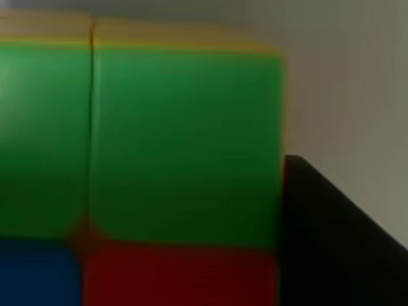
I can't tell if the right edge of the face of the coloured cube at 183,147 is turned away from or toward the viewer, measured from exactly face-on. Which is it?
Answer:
Away
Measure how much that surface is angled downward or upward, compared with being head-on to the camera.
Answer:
15° down
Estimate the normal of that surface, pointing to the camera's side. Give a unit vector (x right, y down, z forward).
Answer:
(0.18, 0.25, -0.95)
